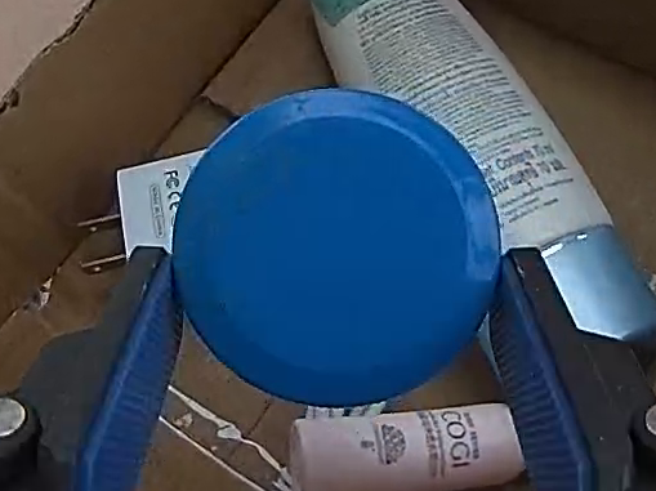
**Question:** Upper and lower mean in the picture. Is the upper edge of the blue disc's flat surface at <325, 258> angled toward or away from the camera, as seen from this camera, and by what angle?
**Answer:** 3 degrees toward

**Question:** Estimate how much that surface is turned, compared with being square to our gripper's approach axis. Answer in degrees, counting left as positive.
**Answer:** 2

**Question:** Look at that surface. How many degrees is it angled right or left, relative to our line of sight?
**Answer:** 2 degrees left

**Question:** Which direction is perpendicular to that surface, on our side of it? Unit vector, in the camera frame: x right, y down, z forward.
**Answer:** [-0.04, 0.04, -1.00]

